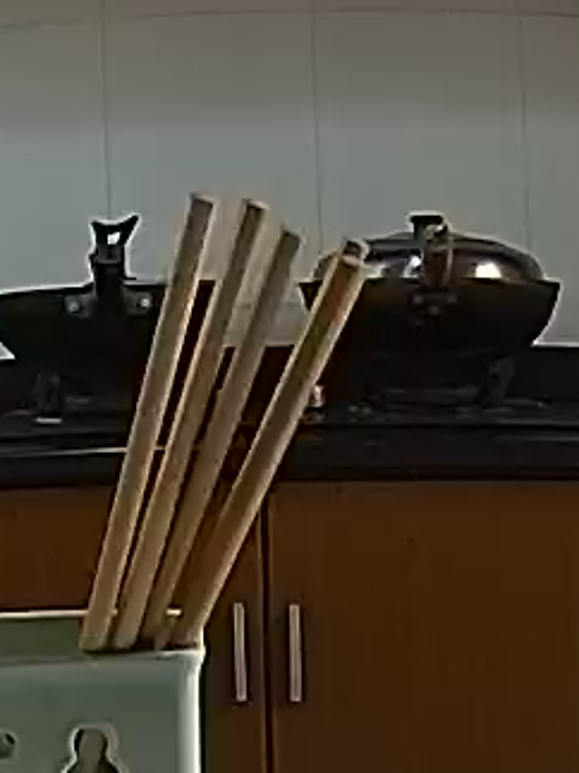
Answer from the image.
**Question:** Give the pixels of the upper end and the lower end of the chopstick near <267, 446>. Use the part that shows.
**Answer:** <361, 250> and <175, 643>

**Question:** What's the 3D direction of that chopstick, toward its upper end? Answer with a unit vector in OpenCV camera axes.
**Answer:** [0.40, -0.86, -0.31]

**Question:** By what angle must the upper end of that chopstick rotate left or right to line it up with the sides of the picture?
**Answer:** turn it left by 25°

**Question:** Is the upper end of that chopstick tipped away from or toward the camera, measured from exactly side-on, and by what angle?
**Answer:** toward the camera by 21°

